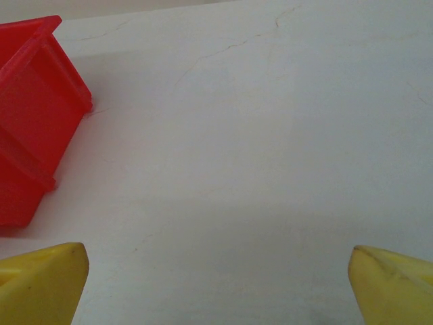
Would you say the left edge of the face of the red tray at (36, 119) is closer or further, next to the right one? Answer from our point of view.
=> Closer.
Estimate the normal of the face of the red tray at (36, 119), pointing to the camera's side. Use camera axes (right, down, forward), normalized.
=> (1.00, 0.00, -0.07)
